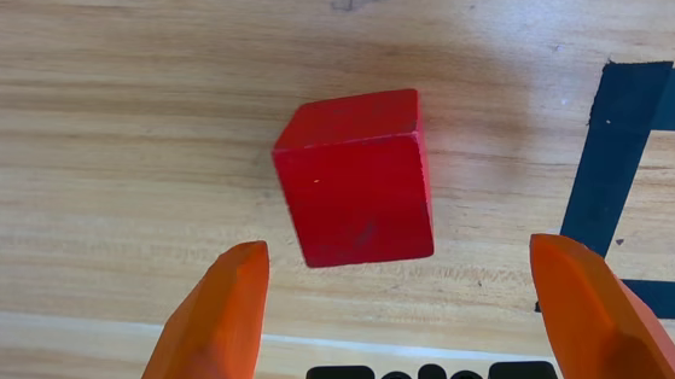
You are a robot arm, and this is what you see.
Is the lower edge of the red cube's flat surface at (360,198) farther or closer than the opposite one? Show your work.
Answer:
Normal (right, down, forward): [-0.15, 0.48, -0.86]
Result: farther
